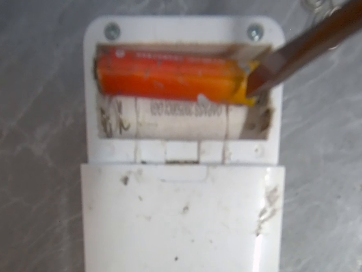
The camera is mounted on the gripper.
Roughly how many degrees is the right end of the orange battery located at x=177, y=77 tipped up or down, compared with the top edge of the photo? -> 5° down.
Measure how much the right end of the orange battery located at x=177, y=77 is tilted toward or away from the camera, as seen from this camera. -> 4° toward.
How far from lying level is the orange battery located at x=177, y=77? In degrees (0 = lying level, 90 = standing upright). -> 6°.
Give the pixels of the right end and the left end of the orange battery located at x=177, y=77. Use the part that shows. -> x=257, y=83 and x=95, y=70
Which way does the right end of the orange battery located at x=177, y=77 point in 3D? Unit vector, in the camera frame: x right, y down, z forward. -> [1.00, 0.08, -0.05]
